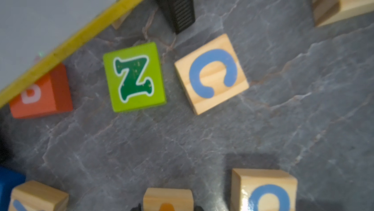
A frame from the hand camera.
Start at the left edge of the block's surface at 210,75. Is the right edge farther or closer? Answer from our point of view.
Farther

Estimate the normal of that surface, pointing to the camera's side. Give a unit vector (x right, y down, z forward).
[0.07, -0.06, -1.00]

